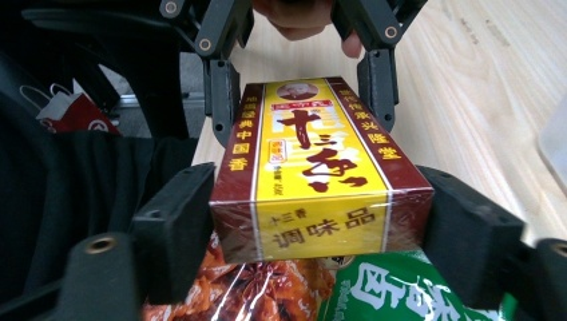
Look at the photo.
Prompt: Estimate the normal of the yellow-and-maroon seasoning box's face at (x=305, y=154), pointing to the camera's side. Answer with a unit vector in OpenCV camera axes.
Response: (-0.04, -0.81, -0.58)

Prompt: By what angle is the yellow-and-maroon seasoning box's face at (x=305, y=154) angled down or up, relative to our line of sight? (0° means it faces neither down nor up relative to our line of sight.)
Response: 56 degrees up.

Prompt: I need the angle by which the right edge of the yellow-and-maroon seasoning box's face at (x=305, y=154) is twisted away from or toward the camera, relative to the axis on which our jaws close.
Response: 3 degrees toward the camera.

